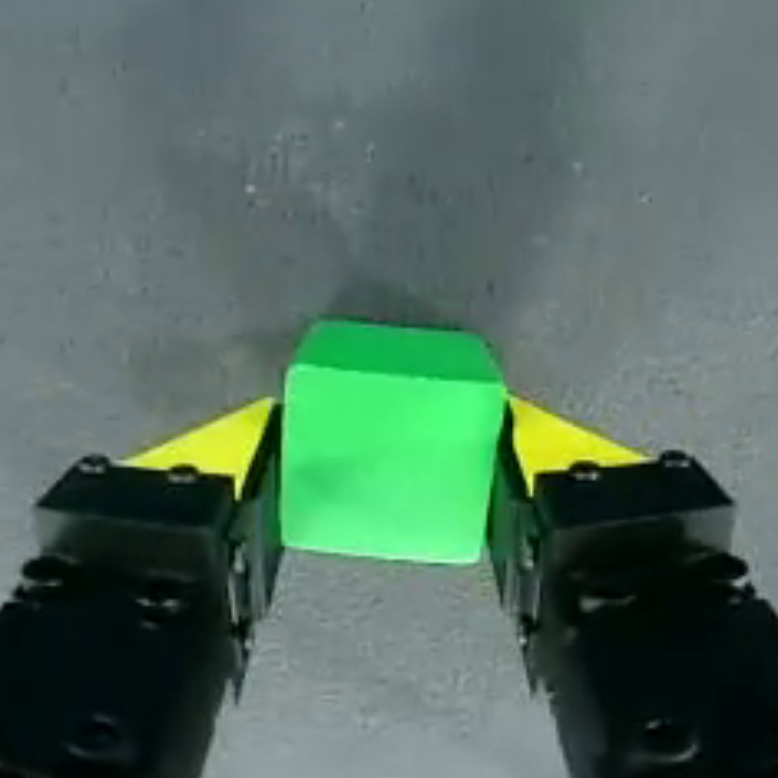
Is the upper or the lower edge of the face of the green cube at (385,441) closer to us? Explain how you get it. Normal (right, down, forward): [-0.03, 0.42, -0.91]
Result: Upper
